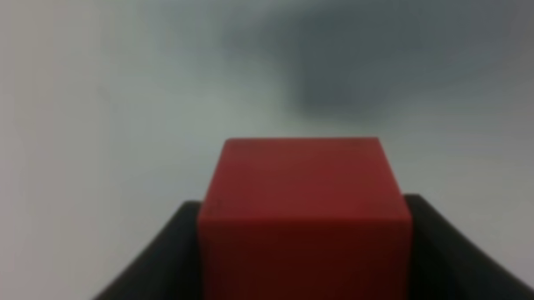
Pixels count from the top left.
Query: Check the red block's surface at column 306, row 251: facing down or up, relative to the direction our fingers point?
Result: up
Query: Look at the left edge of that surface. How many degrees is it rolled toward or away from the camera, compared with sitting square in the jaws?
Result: 2 degrees away from the camera
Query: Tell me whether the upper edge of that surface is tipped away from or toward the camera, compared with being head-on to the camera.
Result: toward the camera
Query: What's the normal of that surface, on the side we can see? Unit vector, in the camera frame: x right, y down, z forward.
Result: [-0.03, 0.34, -0.94]
